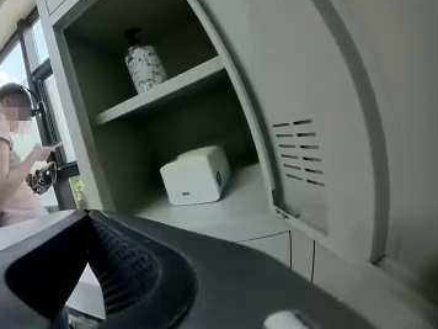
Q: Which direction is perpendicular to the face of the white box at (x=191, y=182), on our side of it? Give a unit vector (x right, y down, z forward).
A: [-0.19, 0.23, -0.96]
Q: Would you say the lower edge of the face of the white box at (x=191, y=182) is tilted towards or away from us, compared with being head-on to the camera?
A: away
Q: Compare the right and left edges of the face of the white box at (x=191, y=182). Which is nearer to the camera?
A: right
